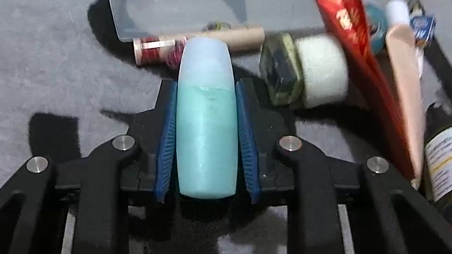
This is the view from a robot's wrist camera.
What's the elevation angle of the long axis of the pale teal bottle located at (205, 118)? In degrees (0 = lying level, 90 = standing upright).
1°.
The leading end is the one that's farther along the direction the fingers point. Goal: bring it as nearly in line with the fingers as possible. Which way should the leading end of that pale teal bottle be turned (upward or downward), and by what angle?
Turn it down by 29°.
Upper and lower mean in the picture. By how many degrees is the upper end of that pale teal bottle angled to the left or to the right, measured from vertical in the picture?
Left by 2°.
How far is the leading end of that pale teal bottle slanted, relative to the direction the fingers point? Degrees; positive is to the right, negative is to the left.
-2
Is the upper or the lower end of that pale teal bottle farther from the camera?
Upper.
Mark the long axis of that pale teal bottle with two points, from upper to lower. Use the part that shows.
(203, 36) and (208, 199)
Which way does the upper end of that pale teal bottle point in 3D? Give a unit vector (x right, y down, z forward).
(-0.06, -0.92, 0.40)
